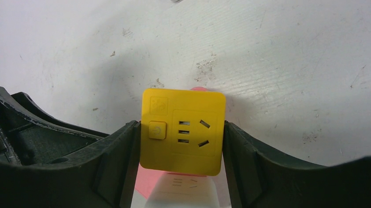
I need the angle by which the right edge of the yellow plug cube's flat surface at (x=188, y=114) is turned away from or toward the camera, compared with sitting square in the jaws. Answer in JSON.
{"direction": "toward", "degrees": 7}
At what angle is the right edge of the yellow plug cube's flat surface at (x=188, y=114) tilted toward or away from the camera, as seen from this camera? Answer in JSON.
{"direction": "toward", "degrees": 6}
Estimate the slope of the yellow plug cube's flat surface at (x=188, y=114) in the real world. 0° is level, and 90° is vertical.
19 degrees
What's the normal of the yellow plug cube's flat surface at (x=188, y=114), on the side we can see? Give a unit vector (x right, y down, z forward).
x=-0.12, y=0.04, z=-0.99
